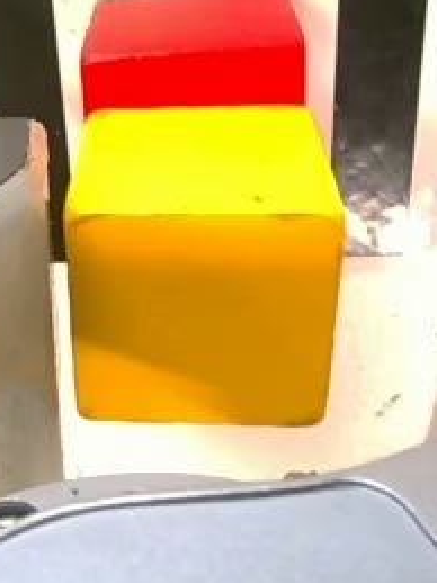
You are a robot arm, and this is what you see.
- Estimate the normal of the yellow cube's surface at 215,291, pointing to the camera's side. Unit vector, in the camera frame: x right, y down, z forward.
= [0.01, 0.38, -0.92]
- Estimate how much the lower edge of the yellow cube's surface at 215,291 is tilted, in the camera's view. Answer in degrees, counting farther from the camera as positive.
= 22
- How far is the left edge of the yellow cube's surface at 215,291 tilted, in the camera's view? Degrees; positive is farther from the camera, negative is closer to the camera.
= 0
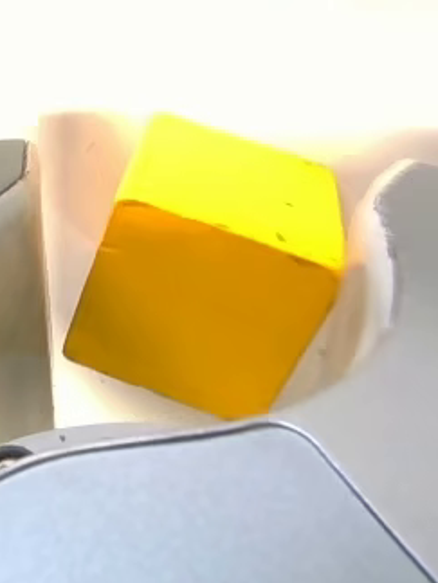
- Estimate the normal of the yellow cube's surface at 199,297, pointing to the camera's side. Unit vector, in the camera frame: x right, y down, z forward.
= [-0.07, 0.52, -0.85]
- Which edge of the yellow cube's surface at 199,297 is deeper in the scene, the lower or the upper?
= lower
